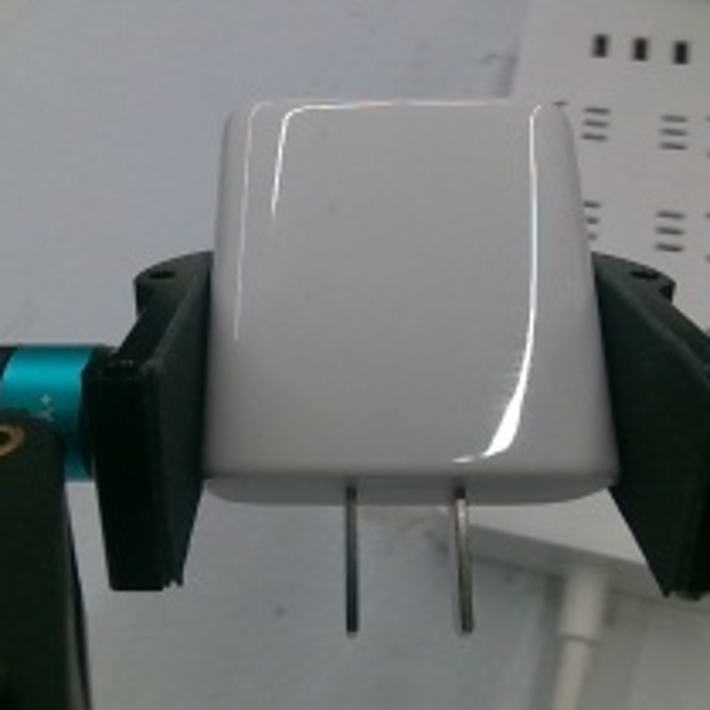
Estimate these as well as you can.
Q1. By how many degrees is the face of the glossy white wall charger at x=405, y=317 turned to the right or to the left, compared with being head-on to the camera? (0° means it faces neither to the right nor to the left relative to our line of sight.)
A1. Right by 4°.

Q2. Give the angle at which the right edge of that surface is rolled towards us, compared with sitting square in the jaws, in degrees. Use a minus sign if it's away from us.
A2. 2

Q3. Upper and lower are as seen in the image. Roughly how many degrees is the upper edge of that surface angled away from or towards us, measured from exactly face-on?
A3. Away by 20°.

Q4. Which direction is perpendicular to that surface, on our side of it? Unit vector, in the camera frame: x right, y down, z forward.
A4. (0.00, -0.29, -0.96)

